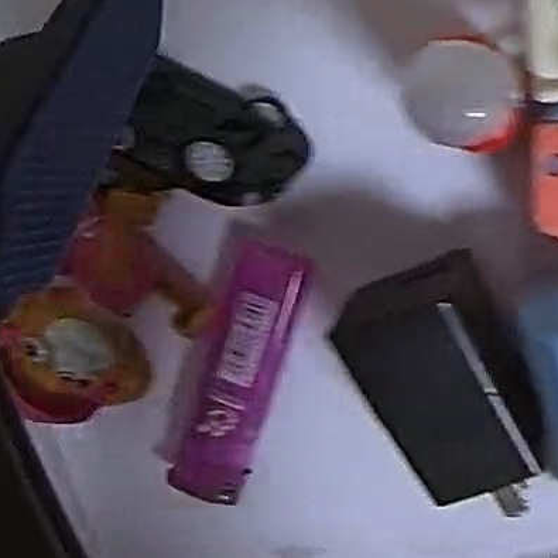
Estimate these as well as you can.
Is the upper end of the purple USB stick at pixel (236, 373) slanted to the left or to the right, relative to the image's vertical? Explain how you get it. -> Ends: upper (278, 247); lower (194, 496)
Result: right
